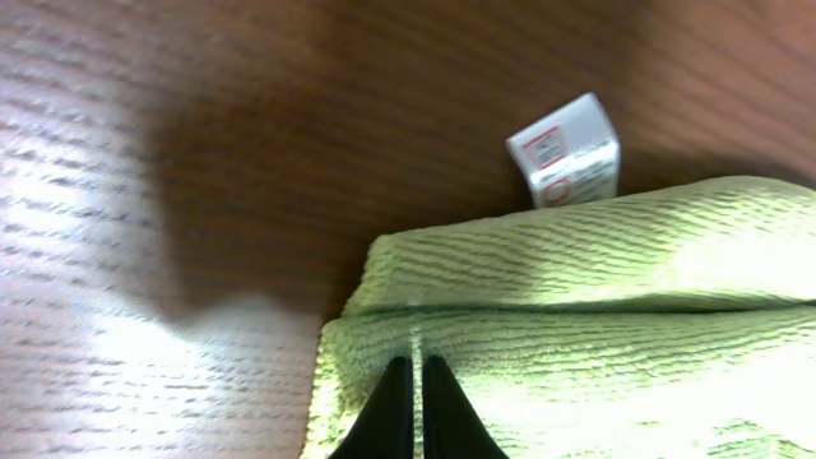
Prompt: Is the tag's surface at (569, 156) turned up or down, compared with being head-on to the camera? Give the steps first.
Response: Normal (right, down, forward): [0.30, 0.34, -0.89]
Result: Down

